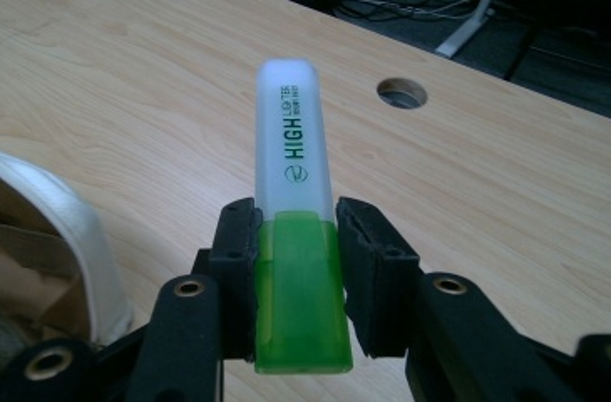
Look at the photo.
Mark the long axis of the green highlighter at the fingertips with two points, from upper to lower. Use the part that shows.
(288, 58) and (299, 373)
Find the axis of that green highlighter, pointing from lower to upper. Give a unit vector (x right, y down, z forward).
(-0.05, -0.85, 0.53)
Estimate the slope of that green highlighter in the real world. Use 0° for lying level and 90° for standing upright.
3°
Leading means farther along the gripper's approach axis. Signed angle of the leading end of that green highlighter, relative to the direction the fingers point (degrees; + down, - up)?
-40
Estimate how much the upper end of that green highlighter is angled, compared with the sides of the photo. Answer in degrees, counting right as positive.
-2
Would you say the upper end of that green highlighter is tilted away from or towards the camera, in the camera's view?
Away
